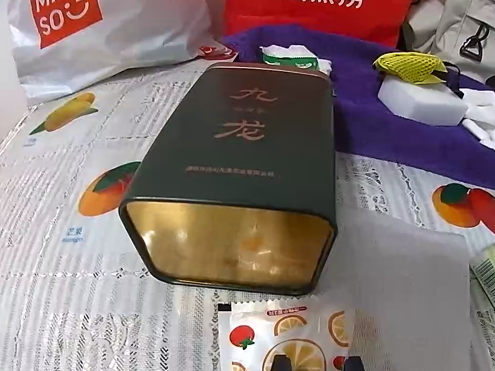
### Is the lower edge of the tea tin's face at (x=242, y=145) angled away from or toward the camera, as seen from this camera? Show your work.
Normal (right, down, forward): (0.00, -0.70, -0.71)
Result: Toward

